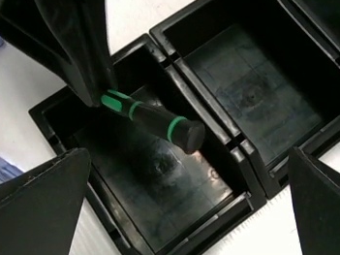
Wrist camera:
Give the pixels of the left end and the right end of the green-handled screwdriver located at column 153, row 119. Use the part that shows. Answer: column 102, row 94 and column 203, row 142
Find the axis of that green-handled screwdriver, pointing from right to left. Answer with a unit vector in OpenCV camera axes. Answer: x=-0.70, y=-0.33, z=0.63
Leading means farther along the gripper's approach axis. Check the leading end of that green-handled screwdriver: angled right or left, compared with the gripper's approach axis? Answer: Left.
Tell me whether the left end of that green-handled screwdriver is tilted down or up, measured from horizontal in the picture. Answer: Up.
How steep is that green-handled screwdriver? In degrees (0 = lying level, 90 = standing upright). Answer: 29°.
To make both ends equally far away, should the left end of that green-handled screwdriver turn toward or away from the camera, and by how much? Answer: Turn it toward the camera by 43°.
